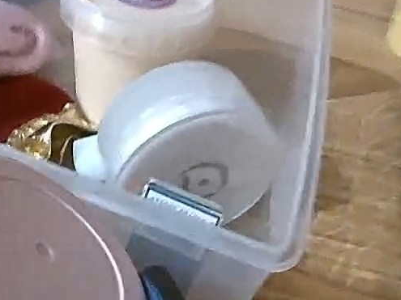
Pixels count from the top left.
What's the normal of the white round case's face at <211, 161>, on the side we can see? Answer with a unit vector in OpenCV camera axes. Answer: (0.30, 0.61, -0.73)
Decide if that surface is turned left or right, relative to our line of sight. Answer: right
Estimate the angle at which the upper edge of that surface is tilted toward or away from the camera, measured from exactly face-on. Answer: 42 deg toward
